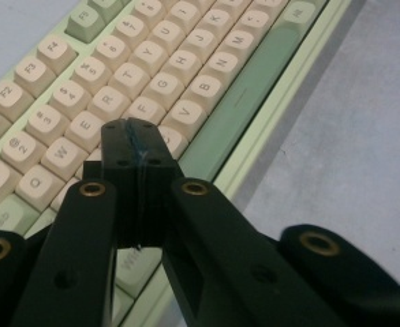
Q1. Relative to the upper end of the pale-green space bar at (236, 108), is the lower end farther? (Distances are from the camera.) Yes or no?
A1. No.

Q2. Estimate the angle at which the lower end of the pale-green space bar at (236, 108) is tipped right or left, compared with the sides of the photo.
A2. 33 deg left.

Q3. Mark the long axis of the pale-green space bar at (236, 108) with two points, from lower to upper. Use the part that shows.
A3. (191, 178) and (291, 25)

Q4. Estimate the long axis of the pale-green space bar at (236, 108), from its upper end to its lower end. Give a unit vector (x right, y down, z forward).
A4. (-0.48, 0.76, -0.43)

